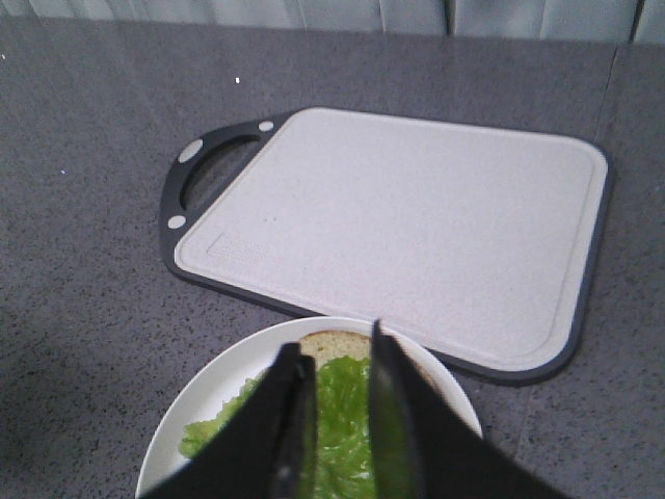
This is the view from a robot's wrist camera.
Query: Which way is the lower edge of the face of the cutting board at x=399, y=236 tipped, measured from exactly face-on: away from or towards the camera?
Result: towards
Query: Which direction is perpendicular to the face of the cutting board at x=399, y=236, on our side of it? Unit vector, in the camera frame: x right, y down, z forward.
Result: (-0.16, -0.69, -0.71)
